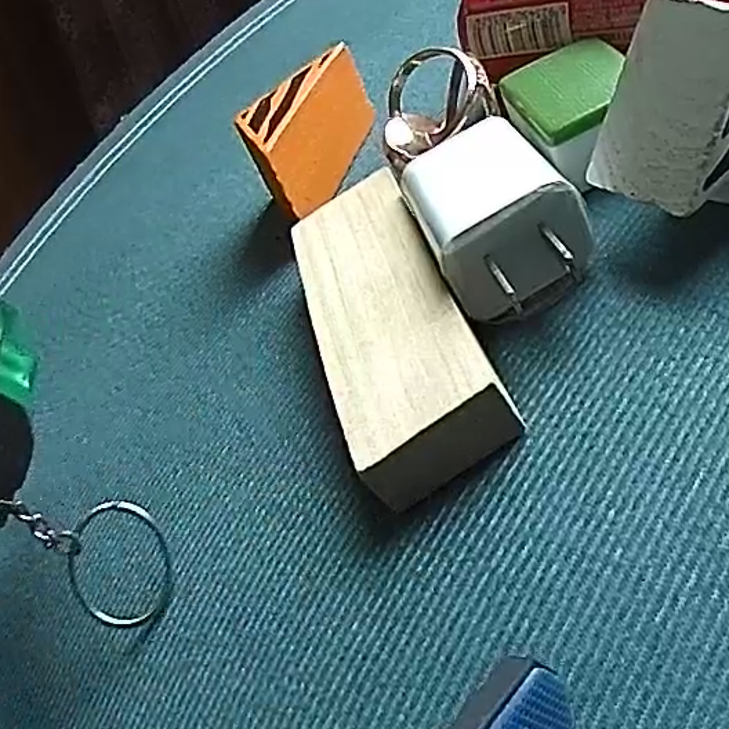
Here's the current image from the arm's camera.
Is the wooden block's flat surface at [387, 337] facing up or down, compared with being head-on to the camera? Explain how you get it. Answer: Normal (right, down, forward): (-0.50, -0.63, -0.60)
Result: Up.
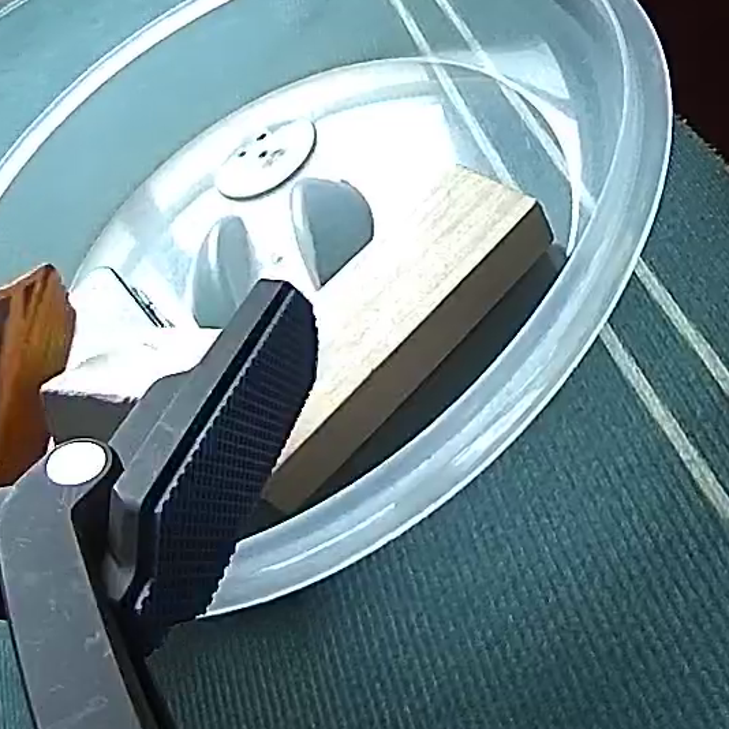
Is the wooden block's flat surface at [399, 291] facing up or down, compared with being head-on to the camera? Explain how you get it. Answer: Normal (right, down, forward): (-0.44, -0.52, -0.74)
Result: Up.
